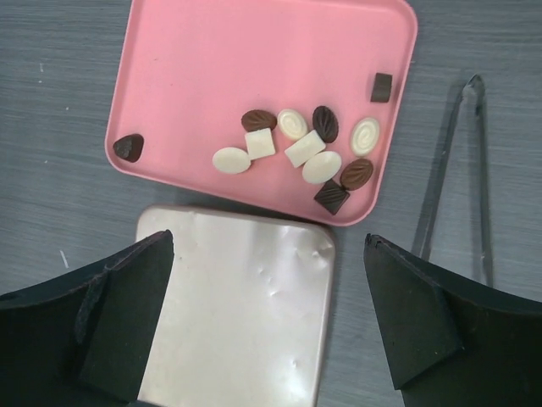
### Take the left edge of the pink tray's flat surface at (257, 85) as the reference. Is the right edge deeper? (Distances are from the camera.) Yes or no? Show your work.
Normal (right, down, forward): (-0.25, 0.01, -0.97)
Result: No.

